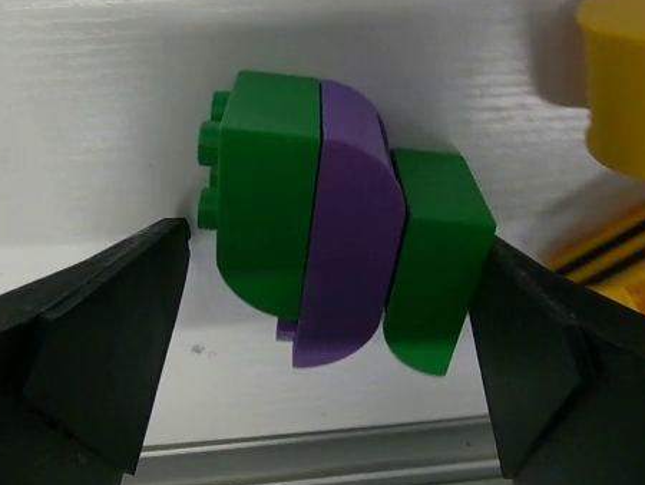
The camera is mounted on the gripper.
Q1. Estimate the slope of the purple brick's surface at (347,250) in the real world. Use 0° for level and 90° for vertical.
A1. 2 degrees

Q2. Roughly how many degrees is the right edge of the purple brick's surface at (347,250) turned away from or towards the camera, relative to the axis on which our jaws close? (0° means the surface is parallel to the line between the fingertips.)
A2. Away by 3 degrees

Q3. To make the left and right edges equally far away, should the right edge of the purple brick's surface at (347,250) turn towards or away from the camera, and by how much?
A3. Turn it towards the camera by 4 degrees

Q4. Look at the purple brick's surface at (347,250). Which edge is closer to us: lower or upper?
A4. Upper

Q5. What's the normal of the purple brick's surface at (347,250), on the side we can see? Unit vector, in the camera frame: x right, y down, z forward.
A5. (0.02, 0.57, -0.82)

